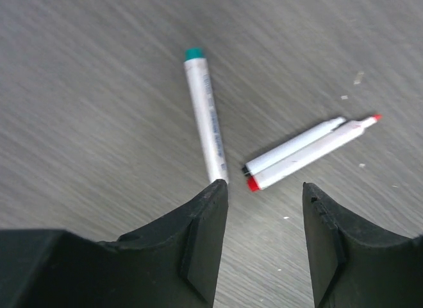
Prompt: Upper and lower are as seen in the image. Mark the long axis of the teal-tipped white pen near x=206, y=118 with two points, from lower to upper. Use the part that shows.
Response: x=220, y=184 and x=192, y=48

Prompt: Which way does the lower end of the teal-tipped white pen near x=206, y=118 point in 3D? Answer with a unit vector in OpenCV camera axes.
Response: [0.19, 0.96, 0.21]

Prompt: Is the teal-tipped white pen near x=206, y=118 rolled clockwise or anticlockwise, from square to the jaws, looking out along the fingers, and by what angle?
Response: anticlockwise by 10°

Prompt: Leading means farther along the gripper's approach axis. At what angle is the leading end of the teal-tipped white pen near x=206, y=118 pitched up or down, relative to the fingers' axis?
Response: up by 54°

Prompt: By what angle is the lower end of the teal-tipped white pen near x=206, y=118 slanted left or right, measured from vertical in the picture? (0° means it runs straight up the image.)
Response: right by 11°

